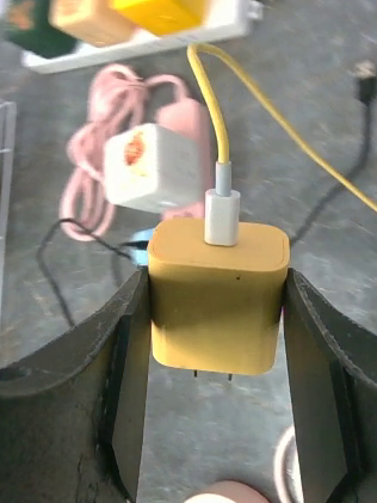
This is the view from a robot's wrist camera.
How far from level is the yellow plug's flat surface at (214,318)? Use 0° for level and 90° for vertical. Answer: 43 deg
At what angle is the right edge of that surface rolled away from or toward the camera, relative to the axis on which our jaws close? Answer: 6 deg toward
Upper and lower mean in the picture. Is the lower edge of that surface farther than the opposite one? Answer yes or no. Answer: yes
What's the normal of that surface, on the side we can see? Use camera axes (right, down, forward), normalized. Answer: [-0.16, 0.53, -0.84]
